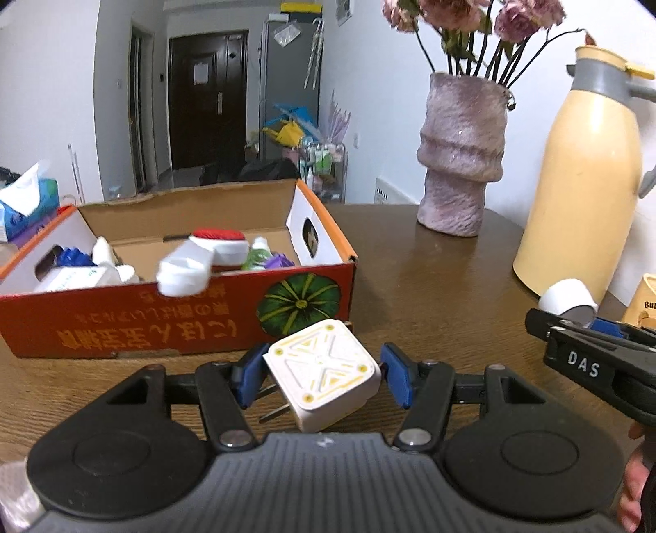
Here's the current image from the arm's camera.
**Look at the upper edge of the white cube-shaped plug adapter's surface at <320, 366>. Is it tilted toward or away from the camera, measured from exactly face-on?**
Away from the camera.

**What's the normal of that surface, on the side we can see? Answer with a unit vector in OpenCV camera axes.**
x=0.01, y=-0.83, z=-0.56

